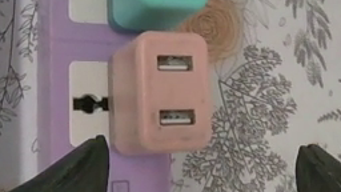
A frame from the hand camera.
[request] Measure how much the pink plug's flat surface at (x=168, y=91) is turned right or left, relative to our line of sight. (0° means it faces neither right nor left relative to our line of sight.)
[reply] 20° right.
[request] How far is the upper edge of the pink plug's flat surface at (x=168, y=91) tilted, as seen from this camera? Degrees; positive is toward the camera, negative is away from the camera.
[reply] -6
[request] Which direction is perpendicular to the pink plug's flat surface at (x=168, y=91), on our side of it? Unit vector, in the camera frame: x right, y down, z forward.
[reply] (0.34, -0.10, -0.93)
